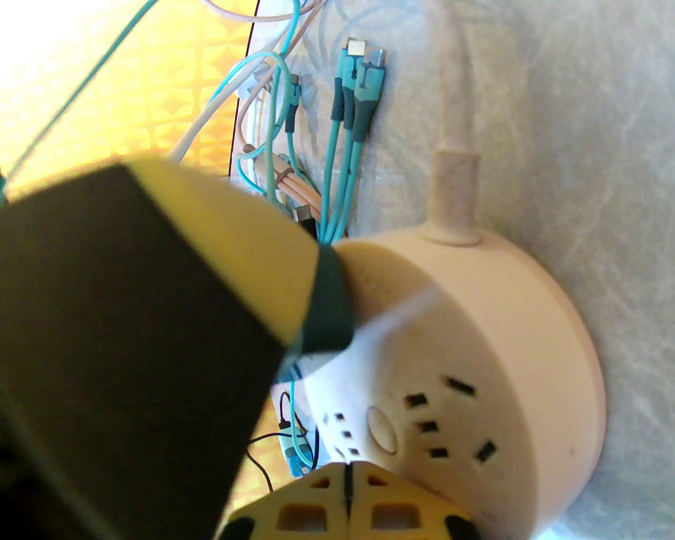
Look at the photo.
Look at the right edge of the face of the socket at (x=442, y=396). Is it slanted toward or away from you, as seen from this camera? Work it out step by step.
Normal (right, down, forward): [-0.84, 0.22, -0.50]
Result: Toward
